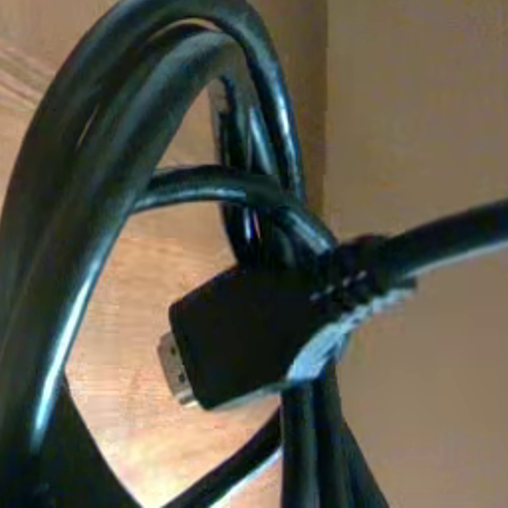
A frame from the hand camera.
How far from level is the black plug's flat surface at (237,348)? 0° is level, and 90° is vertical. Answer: 87 degrees
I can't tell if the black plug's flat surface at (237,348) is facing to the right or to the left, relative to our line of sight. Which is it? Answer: To the left
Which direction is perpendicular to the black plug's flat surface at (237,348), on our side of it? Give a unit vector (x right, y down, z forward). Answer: x=-0.32, y=-0.12, z=-0.94
